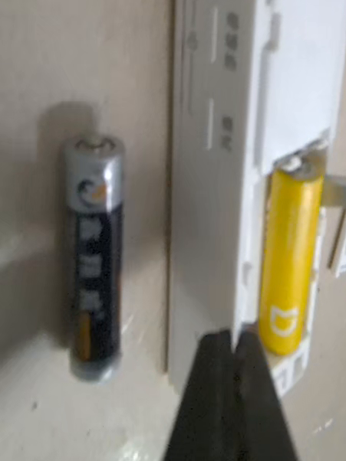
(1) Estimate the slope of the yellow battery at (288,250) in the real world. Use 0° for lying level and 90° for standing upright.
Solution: 2°
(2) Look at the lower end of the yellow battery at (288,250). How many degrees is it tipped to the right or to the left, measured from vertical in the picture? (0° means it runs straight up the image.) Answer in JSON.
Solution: {"direction": "left", "degrees": 5}
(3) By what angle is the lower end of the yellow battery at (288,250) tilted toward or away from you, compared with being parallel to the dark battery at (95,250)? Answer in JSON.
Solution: {"direction": "toward", "degrees": 1}
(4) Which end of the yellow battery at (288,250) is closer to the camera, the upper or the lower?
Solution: Upper
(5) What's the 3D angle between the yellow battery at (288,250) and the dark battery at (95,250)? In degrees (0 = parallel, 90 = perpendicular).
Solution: 3°
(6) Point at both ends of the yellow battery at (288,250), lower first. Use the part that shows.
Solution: (278,366) and (297,146)
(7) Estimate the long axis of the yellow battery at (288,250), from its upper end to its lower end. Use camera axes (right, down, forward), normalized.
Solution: [-0.01, 0.86, 0.51]
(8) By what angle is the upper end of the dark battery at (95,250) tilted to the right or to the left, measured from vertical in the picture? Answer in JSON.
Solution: {"direction": "right", "degrees": 2}
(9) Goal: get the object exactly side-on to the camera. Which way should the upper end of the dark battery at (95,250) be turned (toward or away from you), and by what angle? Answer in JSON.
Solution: {"turn": "away", "degrees": 36}
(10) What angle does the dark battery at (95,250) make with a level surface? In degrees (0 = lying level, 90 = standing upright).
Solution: 1°
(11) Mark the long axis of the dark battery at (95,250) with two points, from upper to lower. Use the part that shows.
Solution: (99,134) and (91,381)
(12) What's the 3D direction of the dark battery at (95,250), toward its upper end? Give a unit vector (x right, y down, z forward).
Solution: [0.06, -0.84, -0.54]
